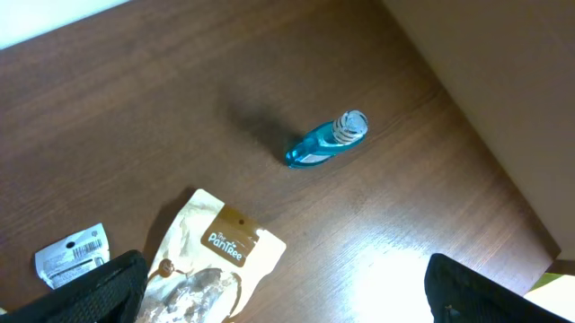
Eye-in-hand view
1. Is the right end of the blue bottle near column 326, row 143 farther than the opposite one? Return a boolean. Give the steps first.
Ends: right column 367, row 120; left column 286, row 164
Axis, left to right (right, down, forward): (0.41, -0.23, -0.88)
Result: False
